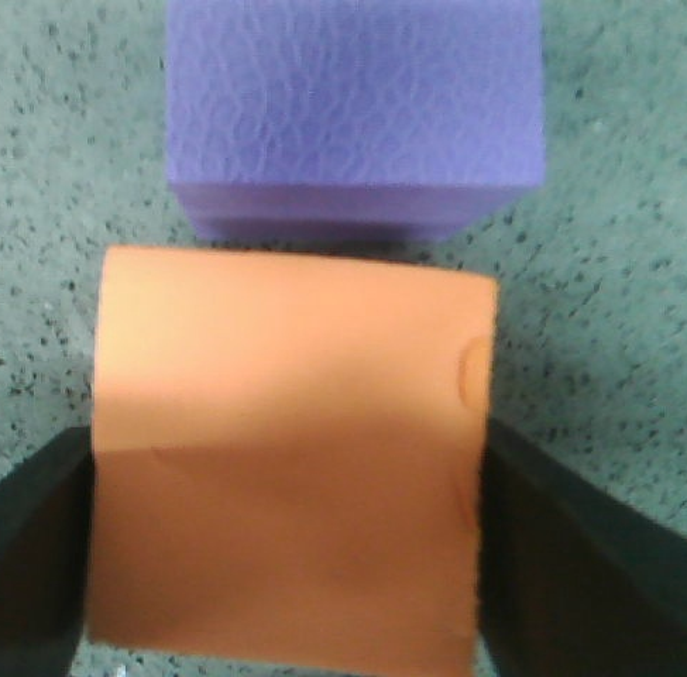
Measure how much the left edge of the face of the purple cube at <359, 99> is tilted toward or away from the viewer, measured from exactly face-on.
toward the viewer by 7°
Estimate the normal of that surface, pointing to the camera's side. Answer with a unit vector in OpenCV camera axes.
x=0.10, y=-0.03, z=-0.99
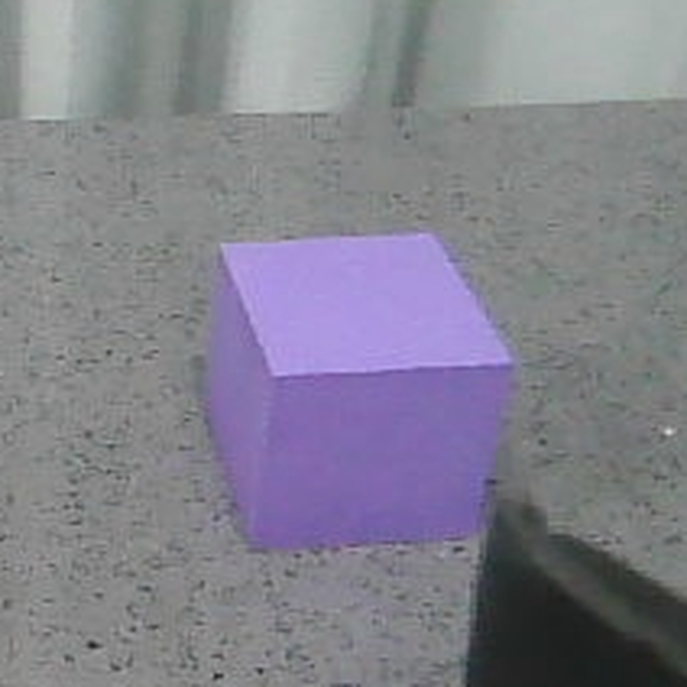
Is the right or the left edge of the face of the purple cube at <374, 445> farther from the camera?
the right edge
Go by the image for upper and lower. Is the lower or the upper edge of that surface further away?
the lower edge
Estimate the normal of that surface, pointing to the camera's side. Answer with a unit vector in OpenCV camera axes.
x=0.27, y=0.59, z=-0.76
